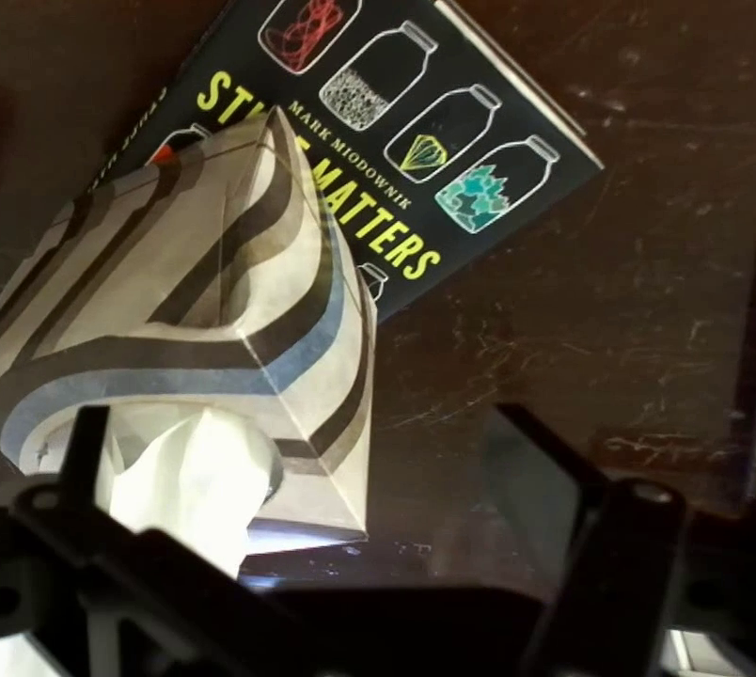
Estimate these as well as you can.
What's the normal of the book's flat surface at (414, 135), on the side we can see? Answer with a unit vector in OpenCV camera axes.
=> [0.02, 0.60, -0.80]
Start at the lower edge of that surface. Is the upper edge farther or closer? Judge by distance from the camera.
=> Closer.
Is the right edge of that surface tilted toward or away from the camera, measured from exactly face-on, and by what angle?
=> Away from the camera by 4°.
